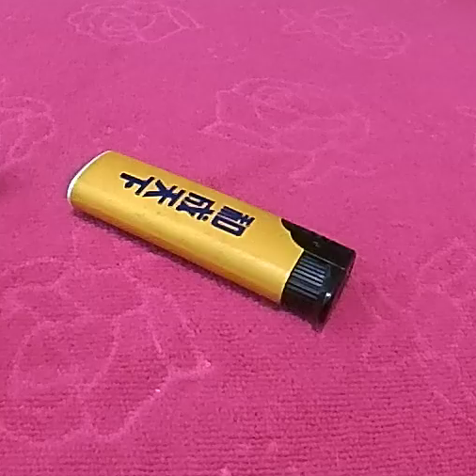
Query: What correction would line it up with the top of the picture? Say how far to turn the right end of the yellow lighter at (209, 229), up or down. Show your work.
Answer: Ends: right (340, 292); left (76, 170)
Result: Turn it up by 25 degrees
